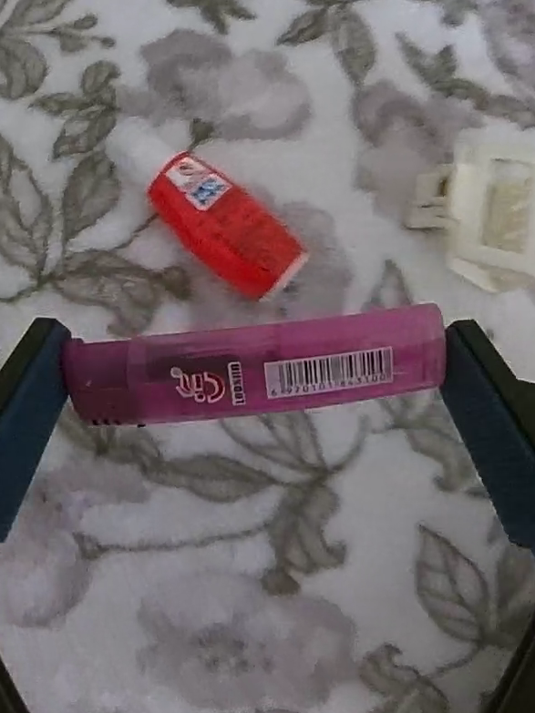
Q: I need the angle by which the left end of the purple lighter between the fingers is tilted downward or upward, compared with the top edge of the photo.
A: down by 7°
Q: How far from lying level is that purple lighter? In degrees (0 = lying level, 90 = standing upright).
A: 10°
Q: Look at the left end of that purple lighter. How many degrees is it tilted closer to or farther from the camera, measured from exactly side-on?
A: 0°
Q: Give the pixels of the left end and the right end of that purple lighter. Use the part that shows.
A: <62, 389> and <447, 340>
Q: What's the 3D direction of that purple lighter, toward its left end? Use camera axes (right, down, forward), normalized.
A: [-0.99, 0.13, -0.03]
